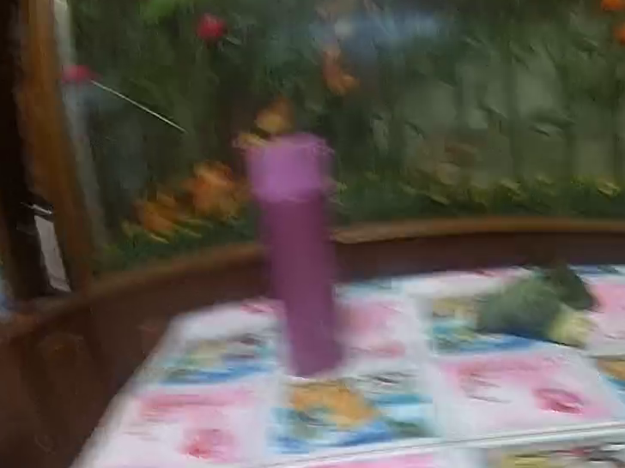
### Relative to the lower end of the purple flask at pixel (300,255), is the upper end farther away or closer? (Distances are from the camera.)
closer

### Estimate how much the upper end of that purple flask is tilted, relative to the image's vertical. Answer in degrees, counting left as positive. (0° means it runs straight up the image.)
9

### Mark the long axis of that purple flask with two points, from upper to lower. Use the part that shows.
(283,137) and (319,374)

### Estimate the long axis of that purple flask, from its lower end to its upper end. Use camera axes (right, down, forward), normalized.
[-0.15, -0.97, -0.17]

